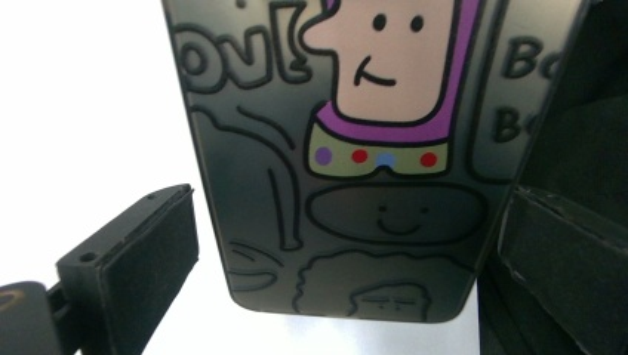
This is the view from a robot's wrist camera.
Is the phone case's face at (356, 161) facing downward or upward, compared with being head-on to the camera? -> down
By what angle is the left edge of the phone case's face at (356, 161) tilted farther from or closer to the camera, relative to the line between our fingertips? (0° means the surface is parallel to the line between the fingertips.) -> farther by 4°
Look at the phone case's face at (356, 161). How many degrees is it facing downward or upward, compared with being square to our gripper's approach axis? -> down by 10°
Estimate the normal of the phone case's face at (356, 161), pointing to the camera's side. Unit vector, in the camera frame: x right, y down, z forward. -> x=-0.08, y=0.48, z=-0.87
